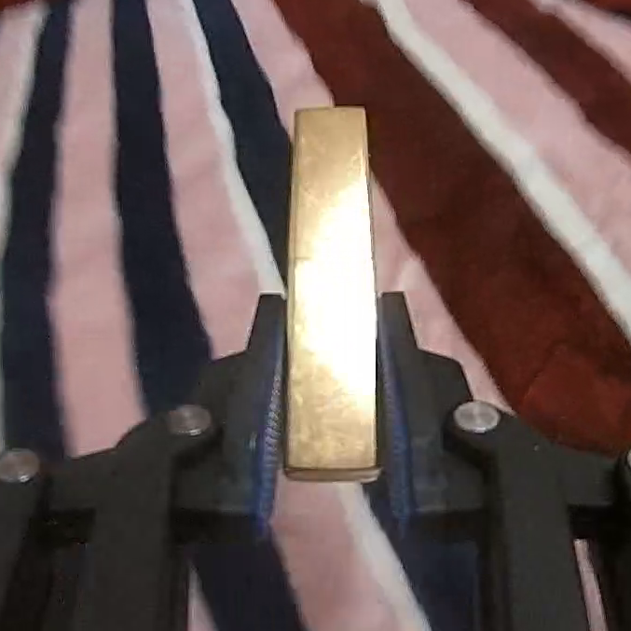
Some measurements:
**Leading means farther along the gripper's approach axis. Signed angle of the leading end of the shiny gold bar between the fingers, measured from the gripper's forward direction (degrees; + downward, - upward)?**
-37

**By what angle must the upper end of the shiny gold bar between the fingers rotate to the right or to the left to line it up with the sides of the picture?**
Turn it 1 deg right

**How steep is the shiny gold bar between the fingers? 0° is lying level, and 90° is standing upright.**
9 deg

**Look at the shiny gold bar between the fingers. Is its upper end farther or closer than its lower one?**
Farther

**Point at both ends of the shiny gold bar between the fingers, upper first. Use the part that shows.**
[329, 107] and [334, 481]

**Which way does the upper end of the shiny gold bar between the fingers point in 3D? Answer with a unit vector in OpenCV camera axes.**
[0.00, -0.93, 0.37]

